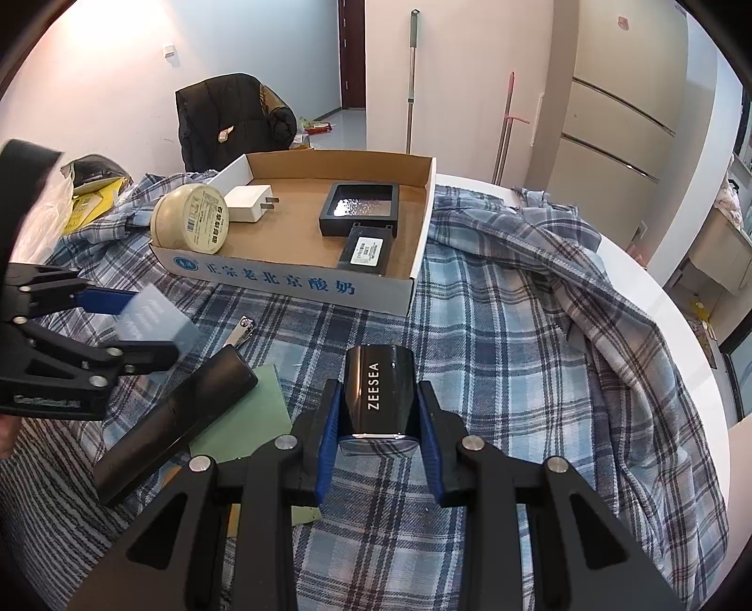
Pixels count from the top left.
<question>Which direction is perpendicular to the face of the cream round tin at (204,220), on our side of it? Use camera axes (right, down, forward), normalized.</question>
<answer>(0.98, 0.04, -0.20)</answer>
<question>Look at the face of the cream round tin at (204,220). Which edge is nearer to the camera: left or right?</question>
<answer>The left edge</answer>
